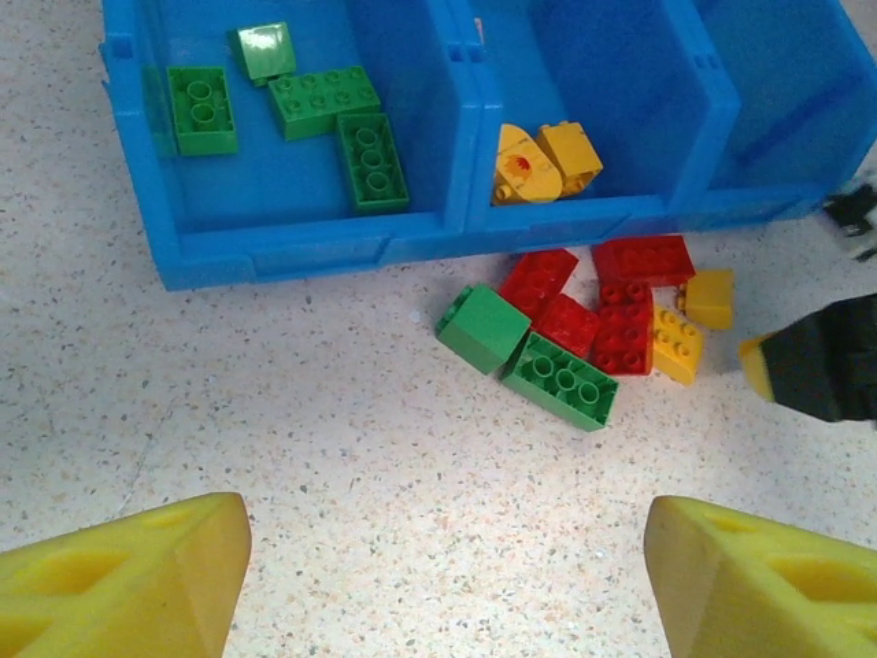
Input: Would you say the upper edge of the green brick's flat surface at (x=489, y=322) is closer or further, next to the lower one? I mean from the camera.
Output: Further.
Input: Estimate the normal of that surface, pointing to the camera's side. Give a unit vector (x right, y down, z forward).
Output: [0.25, -0.33, -0.91]
